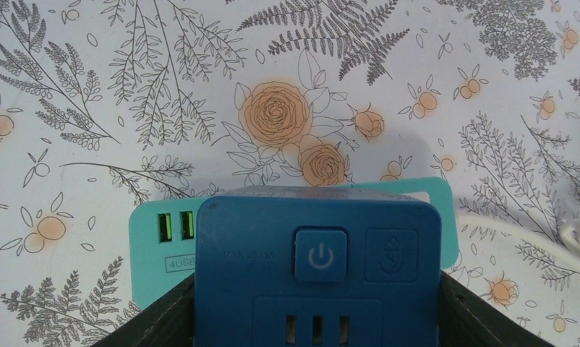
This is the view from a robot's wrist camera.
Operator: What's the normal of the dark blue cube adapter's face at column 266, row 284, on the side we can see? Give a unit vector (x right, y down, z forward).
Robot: [-0.05, -0.01, -1.00]
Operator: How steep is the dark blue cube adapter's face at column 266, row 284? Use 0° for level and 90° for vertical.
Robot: 11°
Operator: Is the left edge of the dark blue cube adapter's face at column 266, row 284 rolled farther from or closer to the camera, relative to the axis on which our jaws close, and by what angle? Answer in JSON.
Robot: {"direction": "closer", "degrees": 2}
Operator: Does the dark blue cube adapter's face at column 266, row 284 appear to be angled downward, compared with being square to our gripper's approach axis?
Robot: nope
